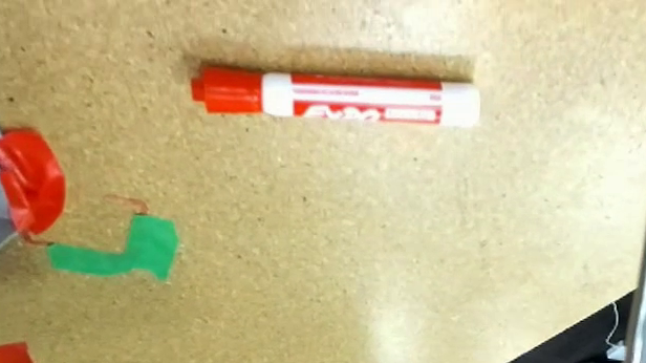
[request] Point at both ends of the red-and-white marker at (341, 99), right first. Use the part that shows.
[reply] (480, 107) and (192, 90)
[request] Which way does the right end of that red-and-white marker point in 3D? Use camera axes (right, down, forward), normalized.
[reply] [1.00, 0.00, 0.02]
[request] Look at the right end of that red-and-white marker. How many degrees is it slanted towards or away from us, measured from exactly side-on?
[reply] 3° away
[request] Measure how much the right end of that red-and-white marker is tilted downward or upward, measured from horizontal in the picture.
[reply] 3° down
